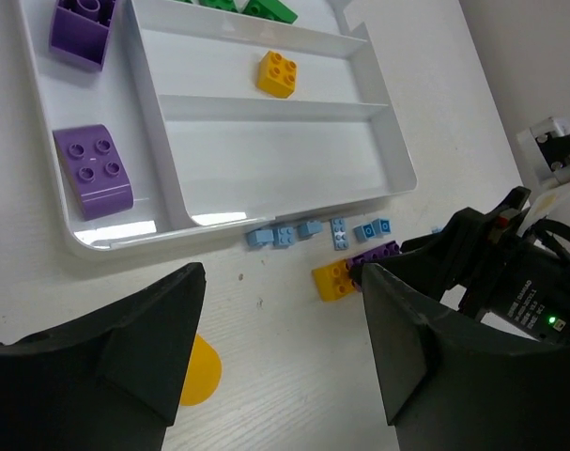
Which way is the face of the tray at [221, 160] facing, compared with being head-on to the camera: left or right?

right

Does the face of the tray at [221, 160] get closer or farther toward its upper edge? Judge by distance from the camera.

farther

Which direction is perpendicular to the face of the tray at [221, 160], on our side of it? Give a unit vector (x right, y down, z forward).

[0.52, -0.24, -0.82]

